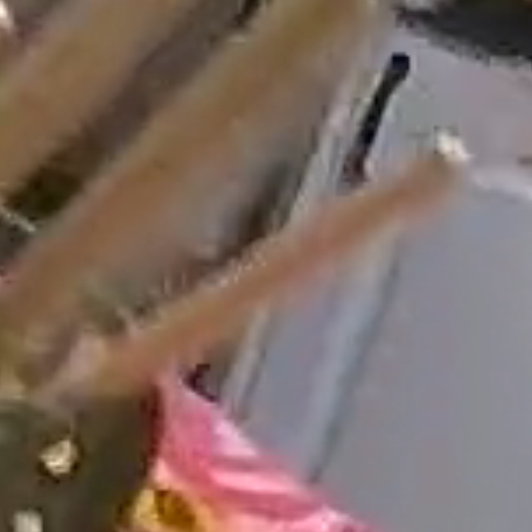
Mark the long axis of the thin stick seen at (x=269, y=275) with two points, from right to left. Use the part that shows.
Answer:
(x=468, y=148) and (x=68, y=402)
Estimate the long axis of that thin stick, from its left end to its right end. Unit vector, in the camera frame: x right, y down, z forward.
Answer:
x=0.82, y=-0.51, z=-0.27
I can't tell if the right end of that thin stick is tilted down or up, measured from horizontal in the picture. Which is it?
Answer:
Up
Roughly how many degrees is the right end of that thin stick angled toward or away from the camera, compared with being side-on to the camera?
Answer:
Toward by 16 degrees
